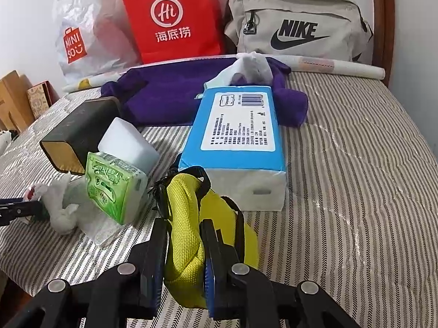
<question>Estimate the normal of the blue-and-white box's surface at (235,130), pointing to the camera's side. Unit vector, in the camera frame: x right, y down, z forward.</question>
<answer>x=-0.10, y=-0.73, z=-0.68</answer>
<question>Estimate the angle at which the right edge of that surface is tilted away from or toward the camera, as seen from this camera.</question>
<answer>Toward by 7 deg</answer>
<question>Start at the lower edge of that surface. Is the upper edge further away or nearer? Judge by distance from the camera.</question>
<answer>Further away</answer>
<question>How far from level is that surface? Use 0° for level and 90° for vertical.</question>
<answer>1 deg</answer>
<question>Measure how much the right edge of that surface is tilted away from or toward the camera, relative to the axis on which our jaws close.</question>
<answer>Toward by 12 deg</answer>
